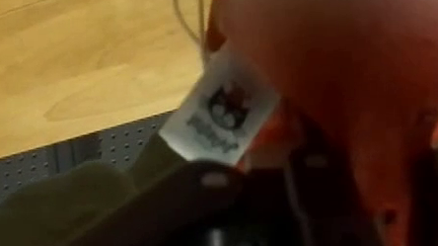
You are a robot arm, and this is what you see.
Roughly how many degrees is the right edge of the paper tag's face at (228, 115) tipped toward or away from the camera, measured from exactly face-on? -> Toward by 21 degrees.
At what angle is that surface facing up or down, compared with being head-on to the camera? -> Up by 8 degrees.
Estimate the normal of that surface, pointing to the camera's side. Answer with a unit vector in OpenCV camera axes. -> (-0.36, -0.12, -0.92)
